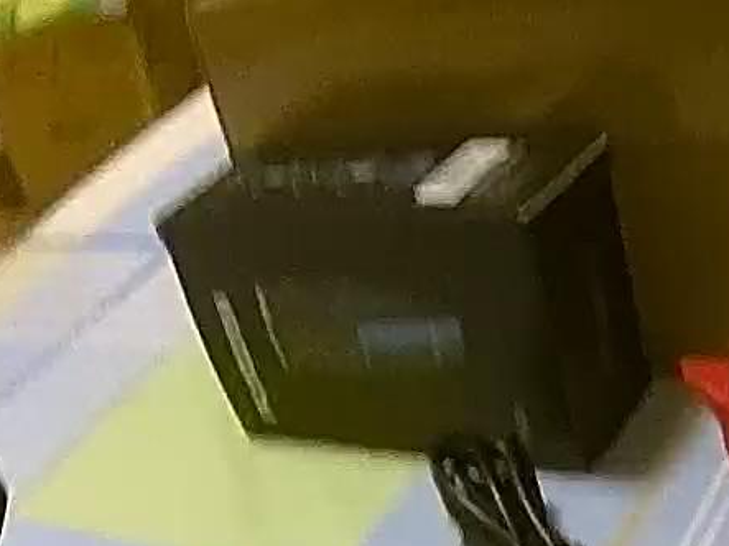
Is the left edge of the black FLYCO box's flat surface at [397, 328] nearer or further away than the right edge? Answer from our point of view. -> further away
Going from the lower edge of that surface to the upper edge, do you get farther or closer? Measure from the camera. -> closer
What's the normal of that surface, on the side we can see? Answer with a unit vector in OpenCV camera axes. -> (-0.56, 0.48, -0.68)
